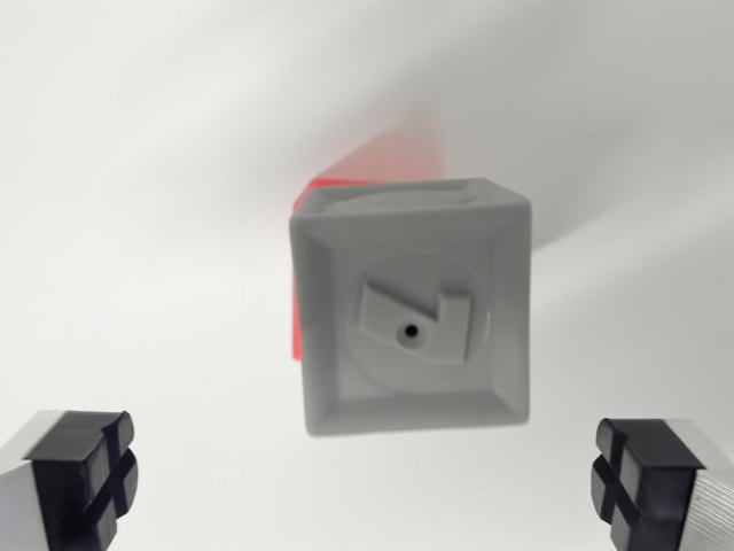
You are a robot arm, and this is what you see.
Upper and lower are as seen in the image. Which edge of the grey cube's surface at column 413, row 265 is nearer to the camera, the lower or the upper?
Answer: upper
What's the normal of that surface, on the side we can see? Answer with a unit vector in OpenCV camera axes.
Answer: (-0.06, 0.23, -0.97)
